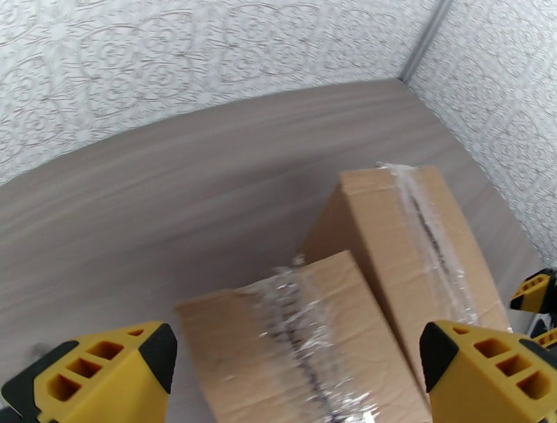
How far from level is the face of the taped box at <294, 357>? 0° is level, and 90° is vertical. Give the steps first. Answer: Normal (right, down, forward): [0.18, -0.50, -0.85]
Up: [0.19, -0.52, -0.84]
Result: 1 degree.
